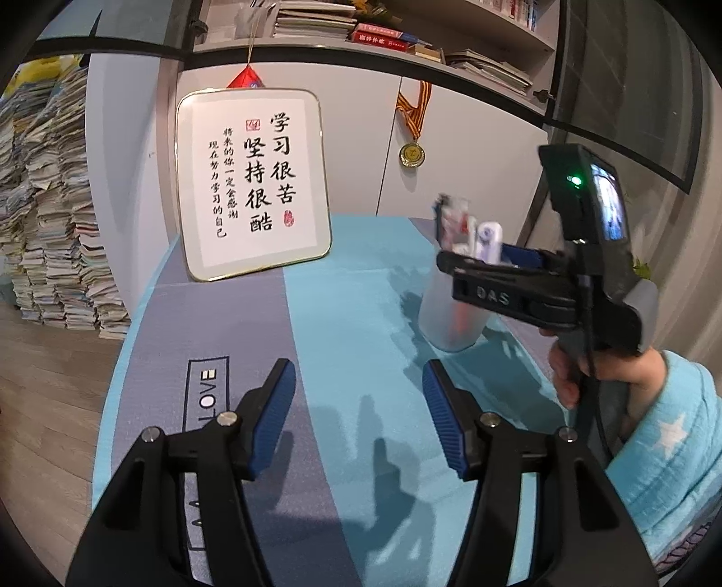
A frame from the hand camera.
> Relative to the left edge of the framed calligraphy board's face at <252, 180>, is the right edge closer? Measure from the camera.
Nope
